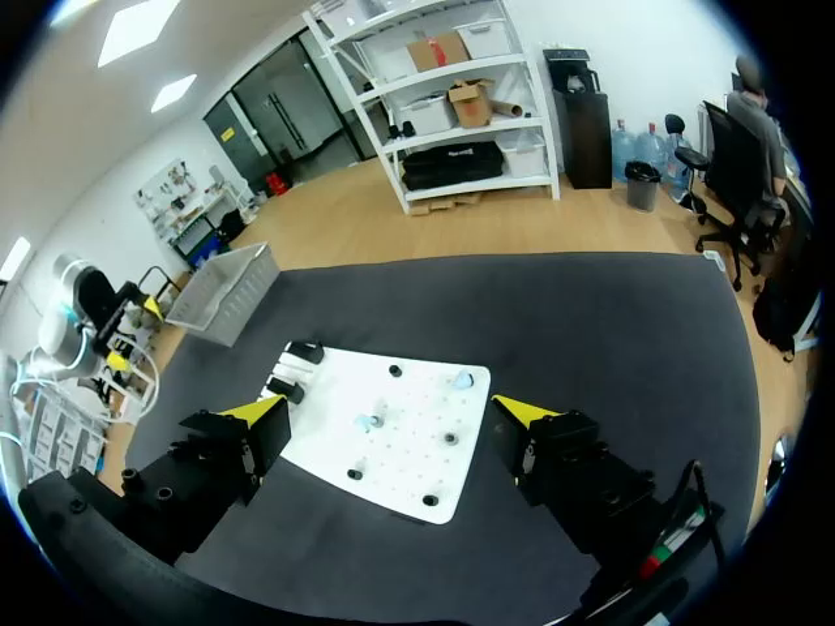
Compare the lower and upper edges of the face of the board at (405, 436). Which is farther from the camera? upper
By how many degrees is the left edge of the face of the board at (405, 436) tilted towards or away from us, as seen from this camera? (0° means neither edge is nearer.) away by 21°
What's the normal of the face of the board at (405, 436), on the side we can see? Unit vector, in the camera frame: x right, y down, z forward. x=-0.31, y=-0.61, z=-0.73
